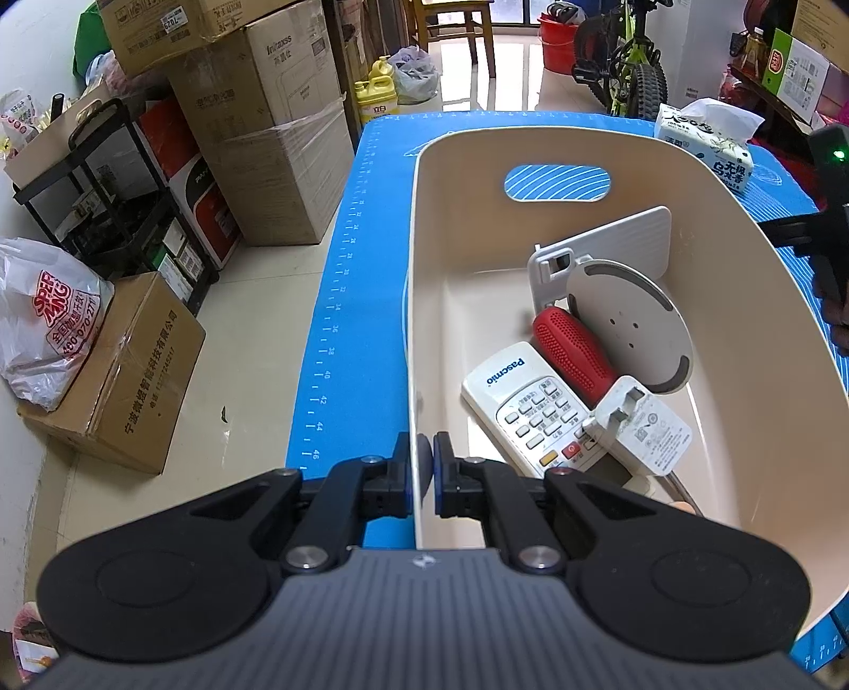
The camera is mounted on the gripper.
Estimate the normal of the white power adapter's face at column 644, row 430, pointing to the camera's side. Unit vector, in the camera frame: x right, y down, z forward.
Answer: [-0.25, -0.27, -0.93]
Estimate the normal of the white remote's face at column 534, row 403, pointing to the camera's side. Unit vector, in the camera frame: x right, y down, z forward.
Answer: [-0.10, -0.53, -0.84]
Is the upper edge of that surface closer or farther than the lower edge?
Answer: farther
